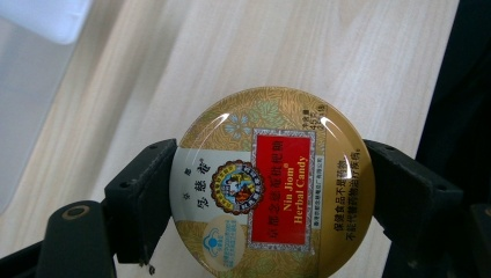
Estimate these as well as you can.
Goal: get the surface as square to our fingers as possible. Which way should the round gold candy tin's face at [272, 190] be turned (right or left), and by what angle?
Turn it right by 2°
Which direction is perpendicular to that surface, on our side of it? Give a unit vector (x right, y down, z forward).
[-0.04, -0.02, -1.00]
